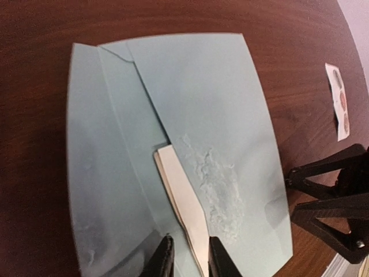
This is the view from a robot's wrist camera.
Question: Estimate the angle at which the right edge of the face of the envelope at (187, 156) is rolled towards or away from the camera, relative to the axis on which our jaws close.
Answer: 28° away from the camera

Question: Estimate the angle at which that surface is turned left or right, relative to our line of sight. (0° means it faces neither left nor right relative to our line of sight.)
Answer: 27° right

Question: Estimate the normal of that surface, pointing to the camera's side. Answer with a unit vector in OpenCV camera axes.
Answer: x=0.44, y=-0.05, z=-0.90

